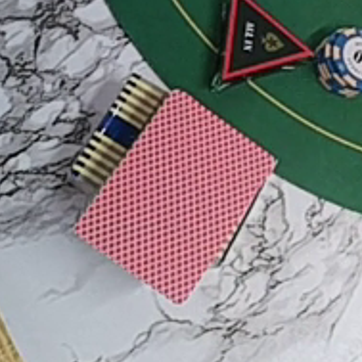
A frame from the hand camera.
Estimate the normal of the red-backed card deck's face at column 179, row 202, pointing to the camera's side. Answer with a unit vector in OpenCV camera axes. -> (0.20, -0.21, -0.96)
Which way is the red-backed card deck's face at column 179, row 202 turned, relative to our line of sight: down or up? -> up
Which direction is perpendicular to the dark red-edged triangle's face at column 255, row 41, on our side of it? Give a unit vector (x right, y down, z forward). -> (0.22, -0.21, -0.95)
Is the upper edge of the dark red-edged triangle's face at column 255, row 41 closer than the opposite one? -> no
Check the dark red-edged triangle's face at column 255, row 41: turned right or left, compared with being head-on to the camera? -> right
